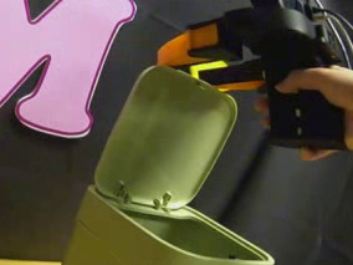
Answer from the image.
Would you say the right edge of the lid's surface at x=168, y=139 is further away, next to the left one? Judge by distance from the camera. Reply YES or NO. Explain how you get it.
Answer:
Normal (right, down, forward): (0.64, 0.30, -0.71)
Result: YES
